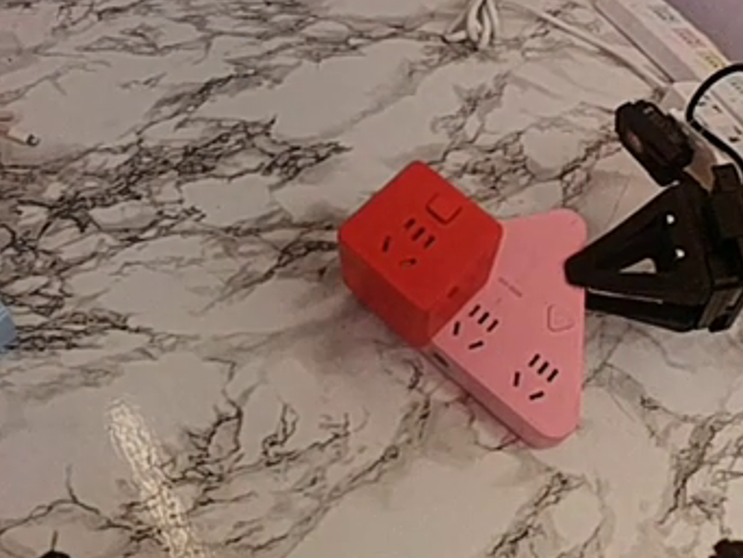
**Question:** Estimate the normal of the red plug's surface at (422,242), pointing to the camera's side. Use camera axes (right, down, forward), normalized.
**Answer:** [-0.06, -0.37, -0.93]

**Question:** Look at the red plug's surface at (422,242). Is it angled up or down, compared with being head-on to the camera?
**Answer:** up

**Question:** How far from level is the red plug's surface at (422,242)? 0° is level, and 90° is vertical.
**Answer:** 24 degrees

